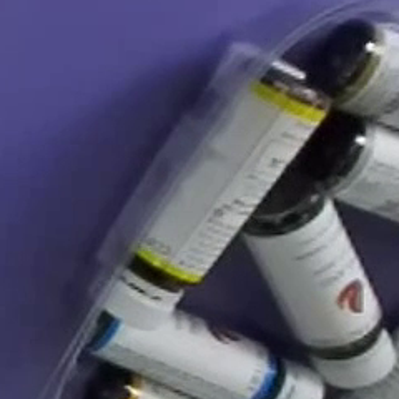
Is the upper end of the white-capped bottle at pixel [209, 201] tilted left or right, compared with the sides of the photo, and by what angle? 36 degrees right.
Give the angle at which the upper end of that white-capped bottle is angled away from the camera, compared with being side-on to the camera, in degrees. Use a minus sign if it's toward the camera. -9
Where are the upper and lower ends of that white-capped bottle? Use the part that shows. [304, 71] and [121, 322]
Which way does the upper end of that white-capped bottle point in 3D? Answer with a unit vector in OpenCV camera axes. [0.53, -0.84, -0.16]
